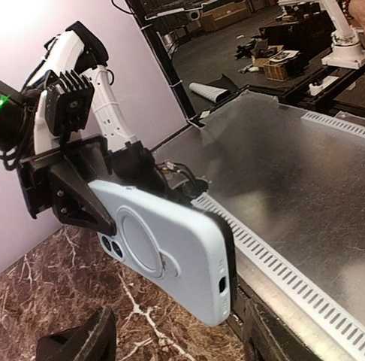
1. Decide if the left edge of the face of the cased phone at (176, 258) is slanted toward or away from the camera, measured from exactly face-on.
away
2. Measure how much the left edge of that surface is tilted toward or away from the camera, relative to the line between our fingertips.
49° away
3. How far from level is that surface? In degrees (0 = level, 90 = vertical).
67°
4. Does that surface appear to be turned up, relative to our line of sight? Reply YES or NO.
NO
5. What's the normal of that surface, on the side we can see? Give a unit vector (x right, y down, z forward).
x=-0.74, y=0.31, z=-0.59
